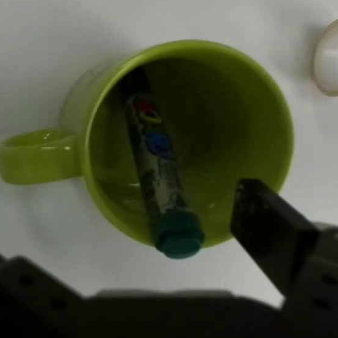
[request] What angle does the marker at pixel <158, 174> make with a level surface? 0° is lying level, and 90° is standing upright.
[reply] 52 degrees.
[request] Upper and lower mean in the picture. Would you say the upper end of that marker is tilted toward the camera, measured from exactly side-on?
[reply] No.
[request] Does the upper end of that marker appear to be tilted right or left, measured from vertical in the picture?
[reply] Left.
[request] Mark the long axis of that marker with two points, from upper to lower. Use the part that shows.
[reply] <135, 93> and <182, 259>
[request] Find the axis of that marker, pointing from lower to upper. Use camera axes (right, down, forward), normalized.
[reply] x=-0.22, y=-0.76, z=0.61
